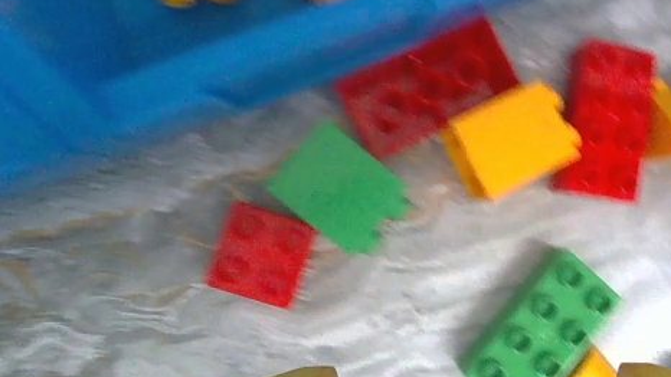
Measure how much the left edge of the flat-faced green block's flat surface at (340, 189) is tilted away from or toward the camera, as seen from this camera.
2° away from the camera.
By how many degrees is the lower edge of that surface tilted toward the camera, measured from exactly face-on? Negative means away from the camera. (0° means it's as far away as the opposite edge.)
2
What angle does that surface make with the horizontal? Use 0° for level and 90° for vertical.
1°.
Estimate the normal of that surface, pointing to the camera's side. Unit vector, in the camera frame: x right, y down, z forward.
x=-0.05, y=-0.03, z=-1.00
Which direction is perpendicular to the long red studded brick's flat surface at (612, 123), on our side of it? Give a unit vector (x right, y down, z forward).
x=-0.07, y=-0.04, z=-1.00
